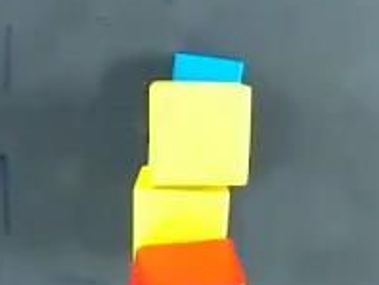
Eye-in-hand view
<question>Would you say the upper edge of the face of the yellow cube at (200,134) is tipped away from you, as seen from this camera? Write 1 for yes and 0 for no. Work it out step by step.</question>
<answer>Normal (right, down, forward): (0.03, 0.18, -0.98)
Result: 0</answer>
